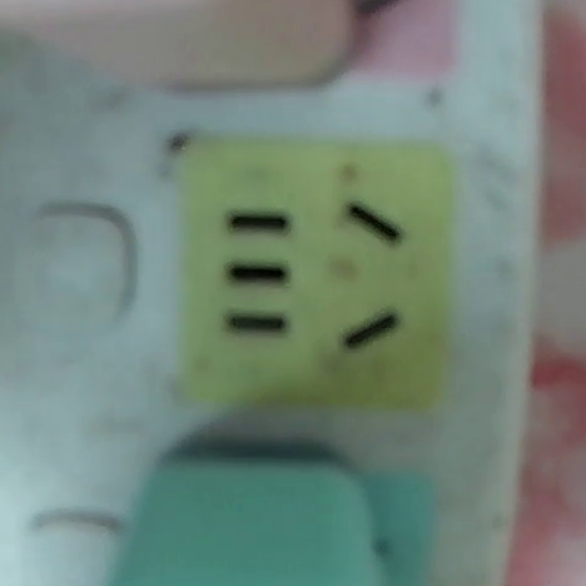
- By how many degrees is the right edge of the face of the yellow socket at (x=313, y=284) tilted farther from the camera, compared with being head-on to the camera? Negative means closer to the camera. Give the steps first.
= Normal (right, down, forward): [-0.04, 0.13, -0.99]
Result: -1
